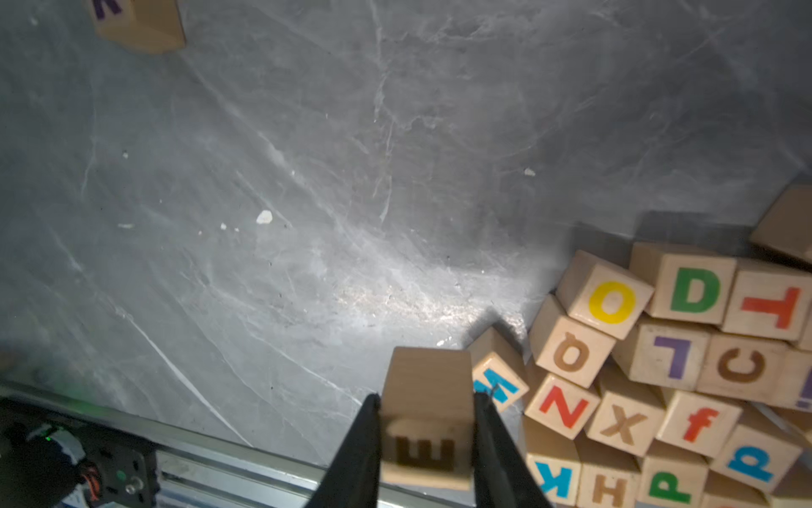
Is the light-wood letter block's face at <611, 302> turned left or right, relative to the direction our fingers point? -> left
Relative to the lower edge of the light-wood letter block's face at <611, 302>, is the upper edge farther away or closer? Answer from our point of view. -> closer
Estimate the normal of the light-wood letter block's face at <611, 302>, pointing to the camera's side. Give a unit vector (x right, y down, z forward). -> (-0.24, 0.19, -0.95)
